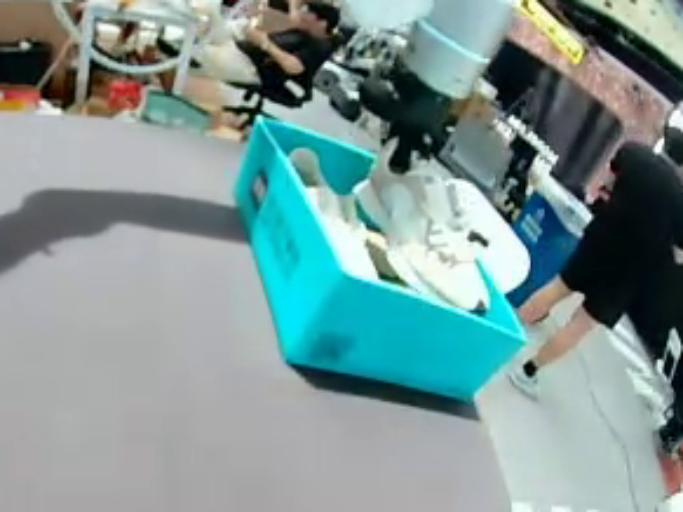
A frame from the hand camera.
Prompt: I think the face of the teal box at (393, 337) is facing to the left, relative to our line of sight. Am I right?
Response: No.

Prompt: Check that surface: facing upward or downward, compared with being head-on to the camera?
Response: Down.

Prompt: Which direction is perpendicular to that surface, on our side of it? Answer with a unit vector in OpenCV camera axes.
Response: x=0.29, y=0.63, z=-0.72

